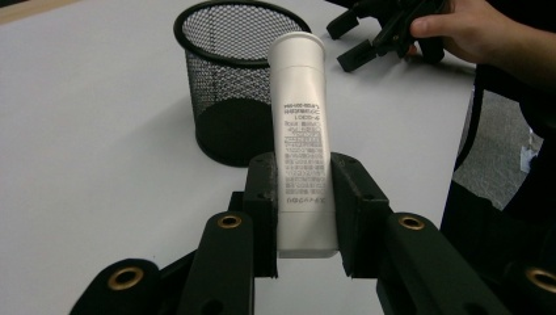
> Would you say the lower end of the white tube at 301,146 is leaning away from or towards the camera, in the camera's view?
Towards the camera.
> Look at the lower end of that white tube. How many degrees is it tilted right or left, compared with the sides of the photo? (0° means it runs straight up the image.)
5° right.
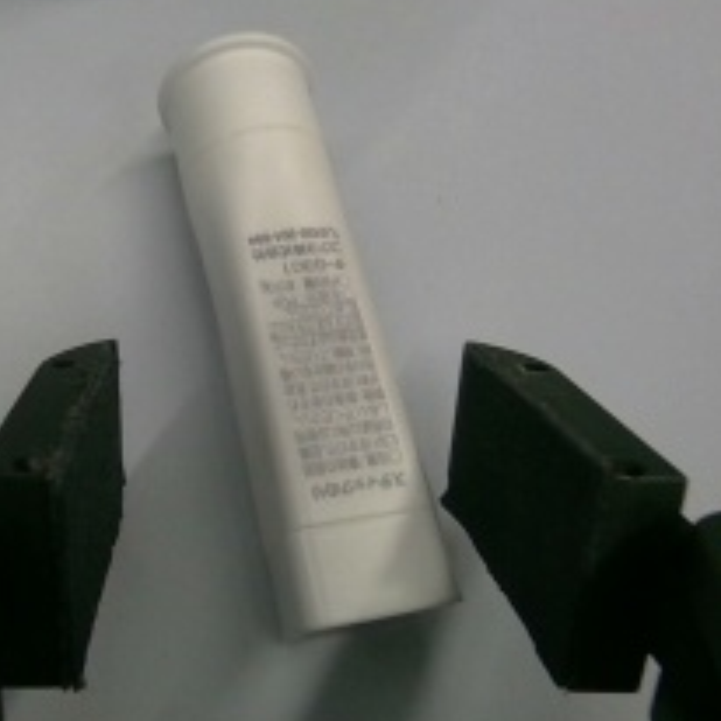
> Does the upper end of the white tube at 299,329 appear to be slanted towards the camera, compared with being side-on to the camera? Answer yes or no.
No.
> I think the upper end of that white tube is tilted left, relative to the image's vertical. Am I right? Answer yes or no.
Yes.
